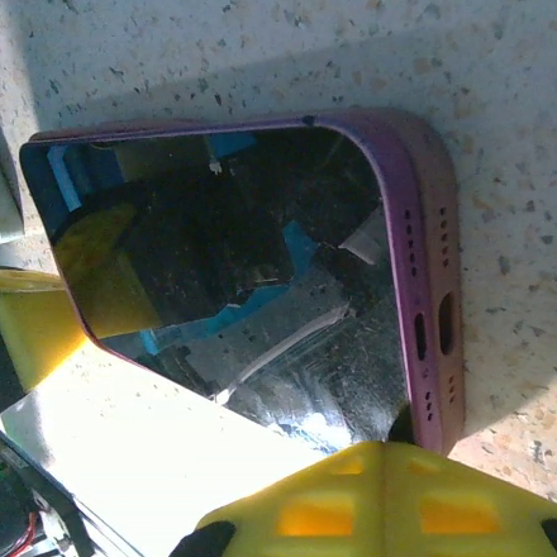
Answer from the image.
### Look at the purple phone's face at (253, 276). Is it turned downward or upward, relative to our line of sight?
downward

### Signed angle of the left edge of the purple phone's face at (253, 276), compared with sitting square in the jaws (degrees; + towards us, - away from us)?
-35

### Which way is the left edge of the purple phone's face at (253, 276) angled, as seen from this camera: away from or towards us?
away from us

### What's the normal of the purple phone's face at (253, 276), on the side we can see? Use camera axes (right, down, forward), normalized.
(-0.72, 0.30, -0.63)

